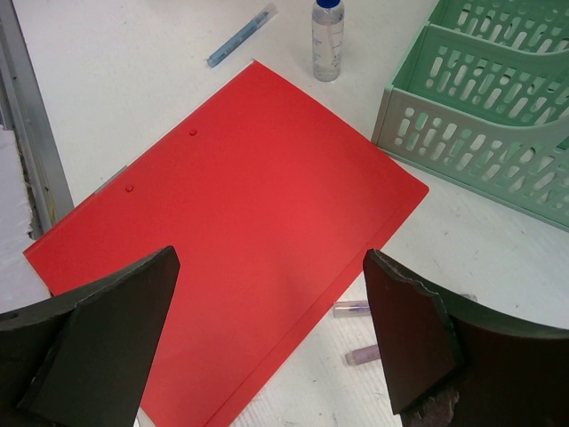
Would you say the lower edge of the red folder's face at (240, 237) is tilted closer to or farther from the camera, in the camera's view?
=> Closer.
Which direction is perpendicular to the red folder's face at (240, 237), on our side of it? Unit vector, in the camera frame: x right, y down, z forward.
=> x=-0.04, y=-0.36, z=-0.93
